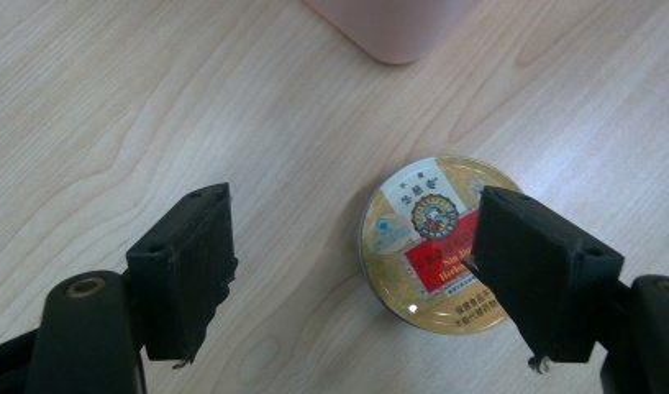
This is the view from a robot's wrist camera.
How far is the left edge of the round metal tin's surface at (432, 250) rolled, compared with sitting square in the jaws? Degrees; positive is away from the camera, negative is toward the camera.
4
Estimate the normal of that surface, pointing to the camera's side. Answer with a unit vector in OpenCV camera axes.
x=-0.04, y=-0.15, z=-0.99
